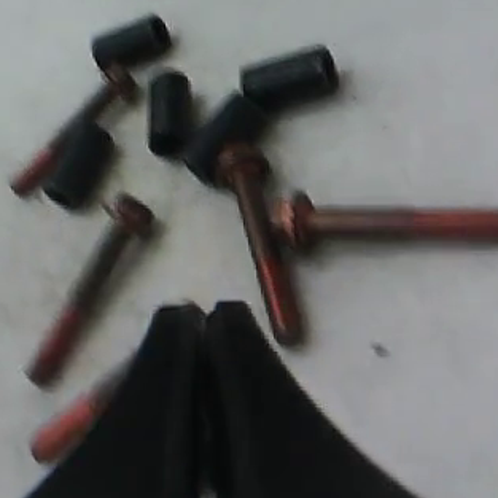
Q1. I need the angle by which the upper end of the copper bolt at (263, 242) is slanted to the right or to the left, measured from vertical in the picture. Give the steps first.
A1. Ends: upper (235, 144); lower (293, 345)
Result: to the left by 16°

